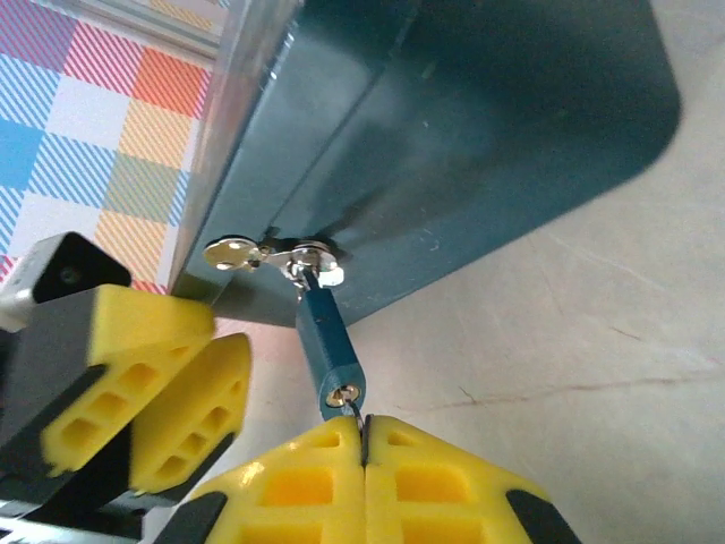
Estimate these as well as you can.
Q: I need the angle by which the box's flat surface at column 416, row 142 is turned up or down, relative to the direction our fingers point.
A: down by 42 degrees
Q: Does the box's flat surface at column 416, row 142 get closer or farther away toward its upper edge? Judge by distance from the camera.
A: closer
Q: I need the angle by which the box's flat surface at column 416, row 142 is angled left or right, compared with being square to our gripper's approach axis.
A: right by 1 degree
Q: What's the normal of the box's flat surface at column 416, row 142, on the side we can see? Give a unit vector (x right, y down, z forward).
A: x=0.02, y=0.93, z=-0.38
